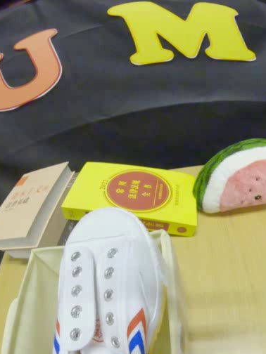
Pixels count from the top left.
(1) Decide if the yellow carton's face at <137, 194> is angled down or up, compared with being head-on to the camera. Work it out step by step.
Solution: Normal (right, down, forward): x=0.03, y=-0.77, z=-0.63
Result: up
